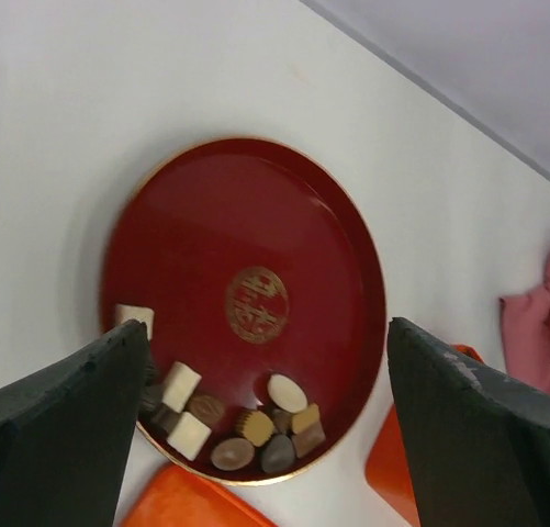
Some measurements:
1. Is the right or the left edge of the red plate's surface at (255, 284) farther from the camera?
Right
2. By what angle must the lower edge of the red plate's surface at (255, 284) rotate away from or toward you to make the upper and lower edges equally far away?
Turn it away from me by 6 deg
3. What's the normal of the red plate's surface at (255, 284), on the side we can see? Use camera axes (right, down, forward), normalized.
(0.60, -0.12, -0.79)
